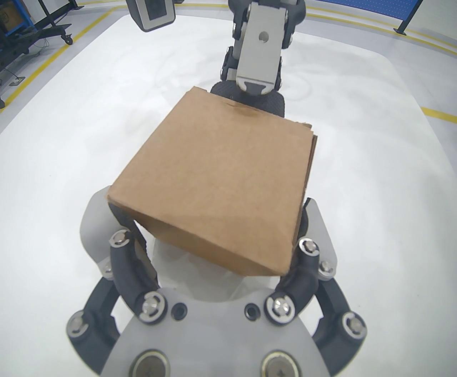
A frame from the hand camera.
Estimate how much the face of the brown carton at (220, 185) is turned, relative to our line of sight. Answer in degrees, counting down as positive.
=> -28
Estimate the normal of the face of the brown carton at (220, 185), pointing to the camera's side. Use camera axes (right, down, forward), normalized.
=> [0.11, -0.45, -0.89]
